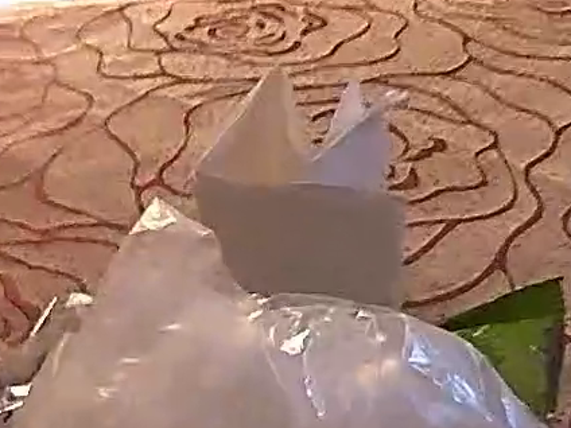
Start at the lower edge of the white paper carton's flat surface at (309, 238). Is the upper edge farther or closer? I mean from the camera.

closer

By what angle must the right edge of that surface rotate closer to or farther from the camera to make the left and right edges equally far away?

turn it 14° farther from the camera

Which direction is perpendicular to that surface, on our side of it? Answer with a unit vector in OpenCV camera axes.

(-0.22, 0.56, -0.80)

